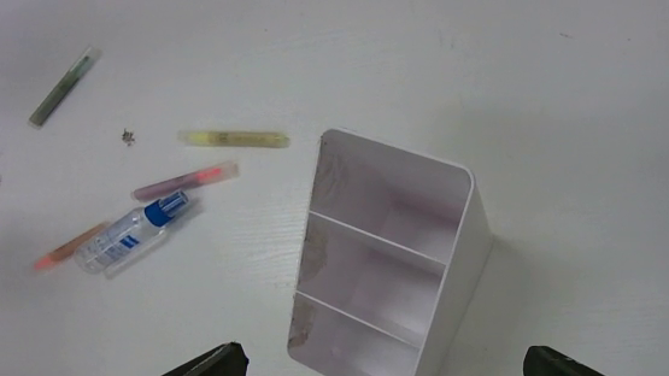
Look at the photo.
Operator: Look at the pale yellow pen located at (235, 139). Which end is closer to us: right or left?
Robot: Right
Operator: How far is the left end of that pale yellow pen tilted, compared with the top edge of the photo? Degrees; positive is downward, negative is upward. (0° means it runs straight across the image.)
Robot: -1
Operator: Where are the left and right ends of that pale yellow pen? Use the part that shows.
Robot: (179, 138) and (288, 140)
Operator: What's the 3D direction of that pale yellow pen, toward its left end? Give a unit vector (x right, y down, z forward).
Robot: [-0.90, -0.04, 0.43]
